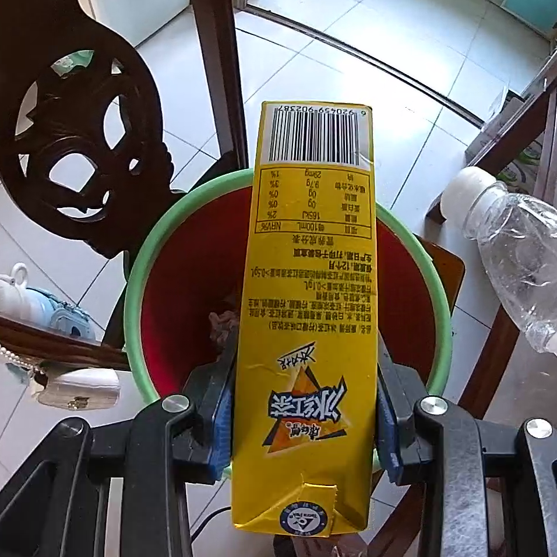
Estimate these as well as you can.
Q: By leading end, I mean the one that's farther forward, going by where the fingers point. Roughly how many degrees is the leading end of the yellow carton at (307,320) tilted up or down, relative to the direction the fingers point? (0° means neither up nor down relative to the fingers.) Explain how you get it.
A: Ends: upper (310,102); lower (301,535)
Axis, lower to upper (right, down, forward): [0.04, -0.98, 0.19]
Fingers: [0.05, -0.36, 0.93]
Result: 58° up
